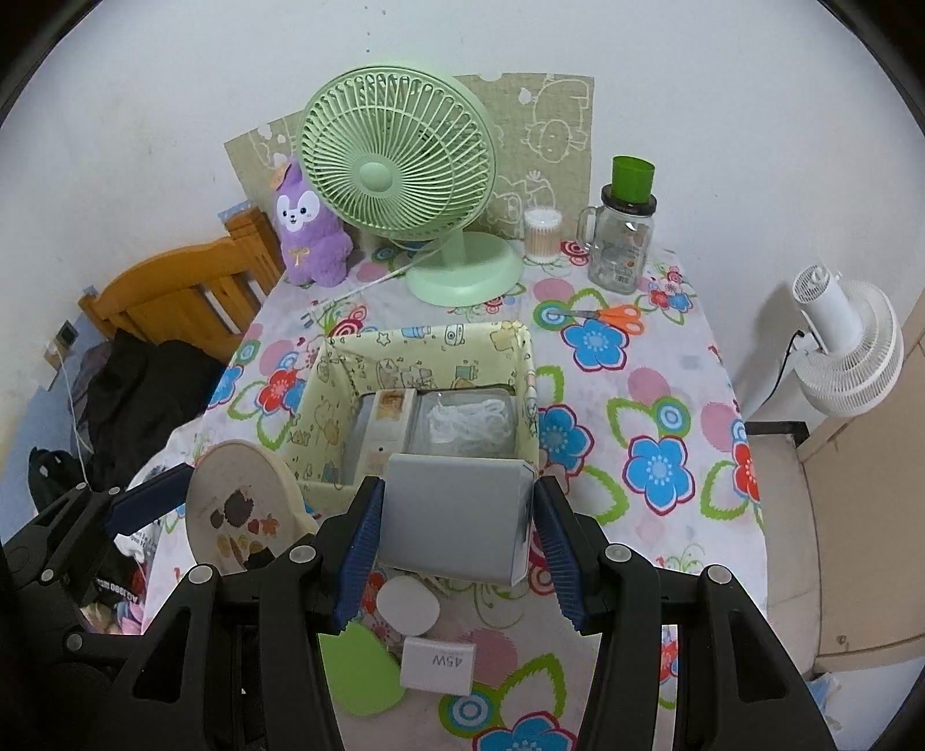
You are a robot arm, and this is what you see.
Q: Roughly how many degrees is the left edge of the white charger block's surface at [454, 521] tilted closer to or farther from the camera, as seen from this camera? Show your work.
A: Normal (right, down, forward): (-0.32, -0.34, -0.88)
Result: 20° farther
